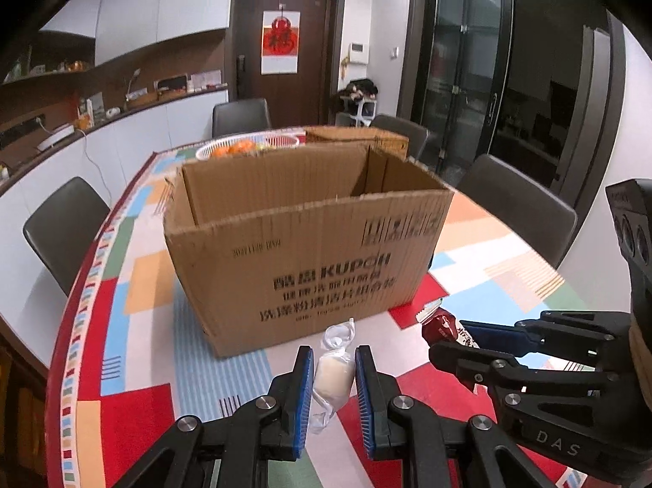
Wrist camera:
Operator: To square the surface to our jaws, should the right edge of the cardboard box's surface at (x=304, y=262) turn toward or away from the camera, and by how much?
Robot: Turn it 23 degrees toward the camera.
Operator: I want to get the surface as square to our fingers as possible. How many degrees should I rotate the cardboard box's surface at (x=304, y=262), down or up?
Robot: Turn it 33 degrees up.
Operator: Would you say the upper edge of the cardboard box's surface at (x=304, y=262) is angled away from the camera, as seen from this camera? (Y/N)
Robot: N
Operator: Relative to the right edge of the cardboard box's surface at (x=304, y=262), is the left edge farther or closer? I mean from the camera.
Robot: Closer.
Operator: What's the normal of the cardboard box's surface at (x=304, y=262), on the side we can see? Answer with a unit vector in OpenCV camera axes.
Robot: x=0.37, y=0.58, z=-0.73
